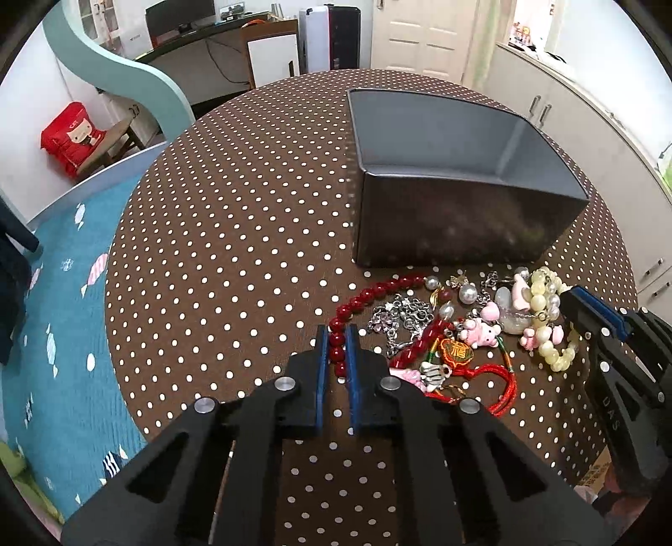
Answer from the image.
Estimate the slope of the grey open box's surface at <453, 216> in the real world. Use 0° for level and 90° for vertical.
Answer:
90 degrees
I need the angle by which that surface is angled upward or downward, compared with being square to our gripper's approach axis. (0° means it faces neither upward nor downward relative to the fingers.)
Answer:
down by 45 degrees
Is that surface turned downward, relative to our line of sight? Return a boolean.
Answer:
true
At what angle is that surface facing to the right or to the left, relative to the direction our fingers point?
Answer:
right by 4 degrees
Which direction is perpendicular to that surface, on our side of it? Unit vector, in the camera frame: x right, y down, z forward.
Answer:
(0.05, 0.88, -0.48)
